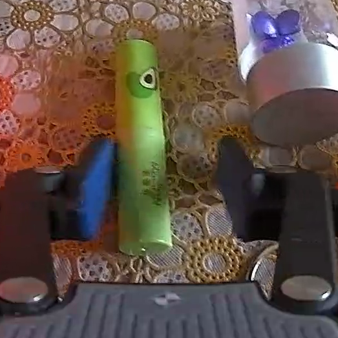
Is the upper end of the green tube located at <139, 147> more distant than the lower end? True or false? True.
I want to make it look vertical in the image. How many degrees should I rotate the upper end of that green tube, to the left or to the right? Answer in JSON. {"turn": "right", "degrees": 2}
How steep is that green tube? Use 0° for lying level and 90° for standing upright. 0°.
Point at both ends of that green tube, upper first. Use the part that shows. <136, 37> and <144, 256>
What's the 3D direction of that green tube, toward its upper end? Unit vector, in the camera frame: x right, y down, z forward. x=-0.06, y=-0.90, z=0.43
